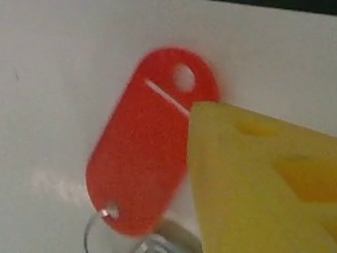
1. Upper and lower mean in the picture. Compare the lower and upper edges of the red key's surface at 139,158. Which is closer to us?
upper
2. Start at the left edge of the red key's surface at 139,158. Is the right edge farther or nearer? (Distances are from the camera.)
nearer
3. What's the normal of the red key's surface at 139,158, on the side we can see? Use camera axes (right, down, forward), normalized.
(-0.36, 0.30, -0.89)
